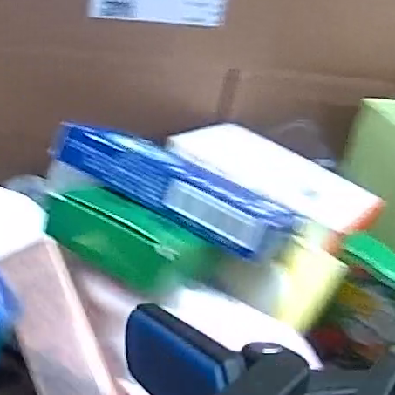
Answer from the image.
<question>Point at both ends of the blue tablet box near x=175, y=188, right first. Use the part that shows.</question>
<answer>x=289, y=247 and x=58, y=131</answer>
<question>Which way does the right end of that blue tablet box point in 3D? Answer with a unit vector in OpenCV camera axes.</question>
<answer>(0.84, 0.41, -0.35)</answer>
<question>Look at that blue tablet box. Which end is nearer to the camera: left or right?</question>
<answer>the right end</answer>
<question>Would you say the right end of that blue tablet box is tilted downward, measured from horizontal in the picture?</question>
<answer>yes</answer>
